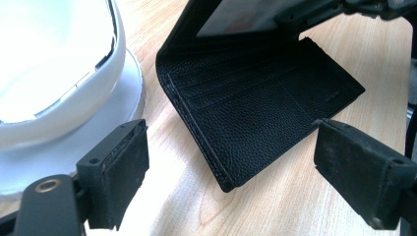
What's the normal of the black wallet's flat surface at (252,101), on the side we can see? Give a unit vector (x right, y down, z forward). (0.30, -0.45, -0.84)
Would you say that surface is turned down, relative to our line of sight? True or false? false
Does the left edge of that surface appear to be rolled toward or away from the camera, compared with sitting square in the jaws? toward the camera
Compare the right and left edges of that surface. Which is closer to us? the left edge
